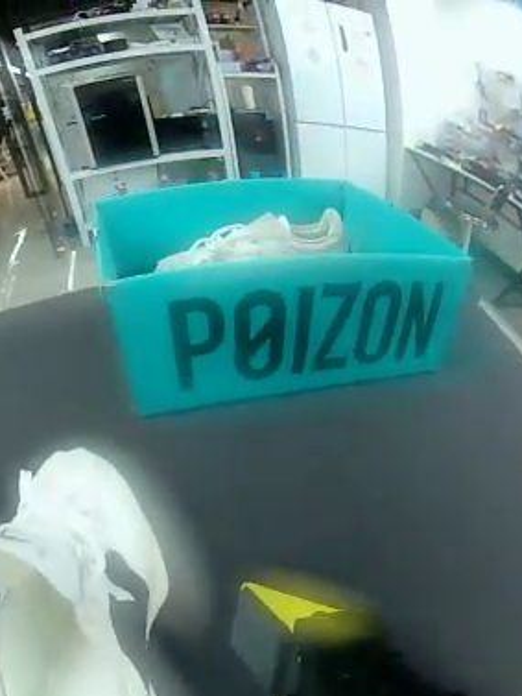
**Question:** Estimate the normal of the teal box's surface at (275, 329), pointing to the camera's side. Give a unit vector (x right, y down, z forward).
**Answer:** x=0.30, y=0.58, z=-0.76

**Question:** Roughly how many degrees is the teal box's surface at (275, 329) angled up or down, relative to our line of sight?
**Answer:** 35 degrees down

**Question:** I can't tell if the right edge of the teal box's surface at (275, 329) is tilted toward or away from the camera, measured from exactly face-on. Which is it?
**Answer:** away from the camera

